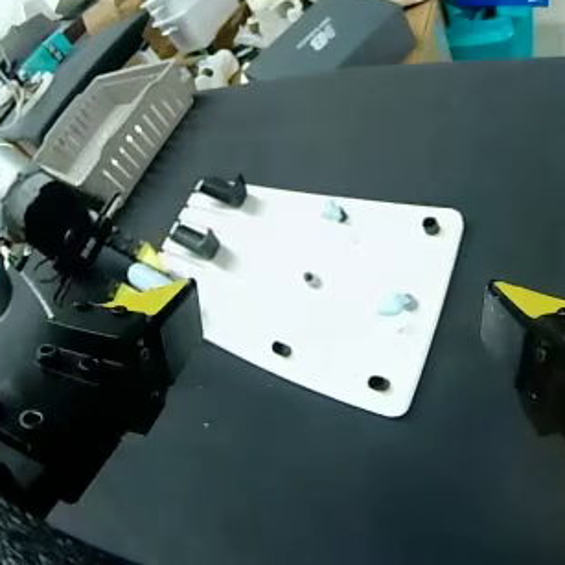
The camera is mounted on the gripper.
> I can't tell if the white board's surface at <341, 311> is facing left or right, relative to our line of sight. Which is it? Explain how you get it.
Normal (right, down, forward): x=-0.50, y=-0.37, z=-0.79
Result: left
